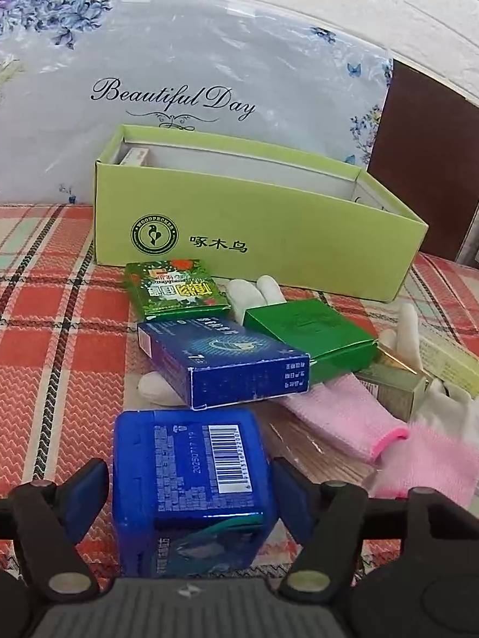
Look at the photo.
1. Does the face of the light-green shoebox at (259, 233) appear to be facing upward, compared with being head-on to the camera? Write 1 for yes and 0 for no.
0
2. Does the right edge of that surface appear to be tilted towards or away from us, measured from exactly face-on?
Away
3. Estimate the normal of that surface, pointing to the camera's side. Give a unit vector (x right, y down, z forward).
(0.12, 0.64, -0.76)
